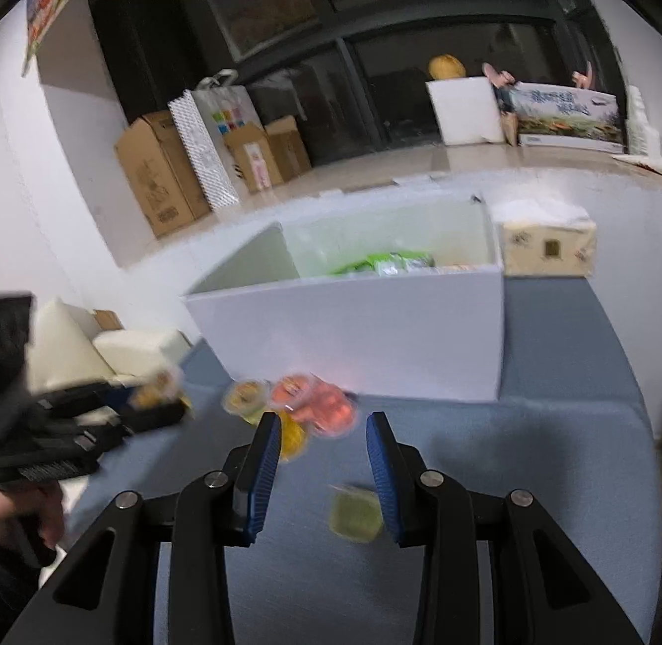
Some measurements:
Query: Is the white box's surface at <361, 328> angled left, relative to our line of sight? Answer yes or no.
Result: Yes
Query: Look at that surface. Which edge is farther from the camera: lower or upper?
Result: The lower edge
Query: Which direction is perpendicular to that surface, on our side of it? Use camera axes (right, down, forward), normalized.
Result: [-0.34, 0.62, -0.71]
